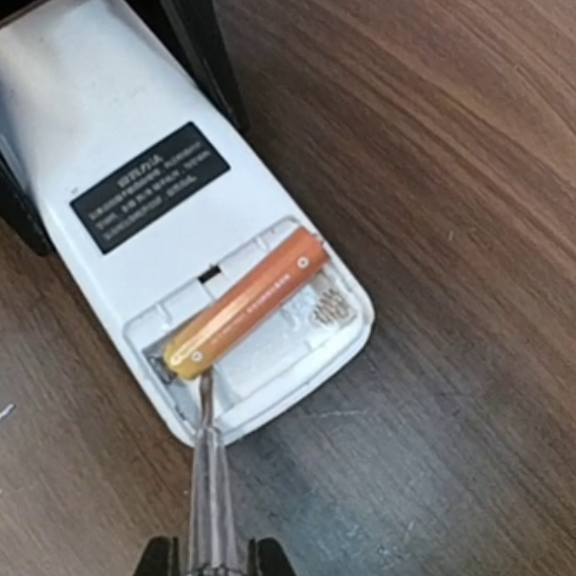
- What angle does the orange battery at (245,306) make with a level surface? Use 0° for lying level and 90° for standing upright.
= 8°
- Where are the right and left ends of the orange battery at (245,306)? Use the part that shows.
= (319,240) and (170,371)
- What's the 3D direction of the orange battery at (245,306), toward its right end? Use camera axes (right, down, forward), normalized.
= [0.74, -0.66, 0.15]
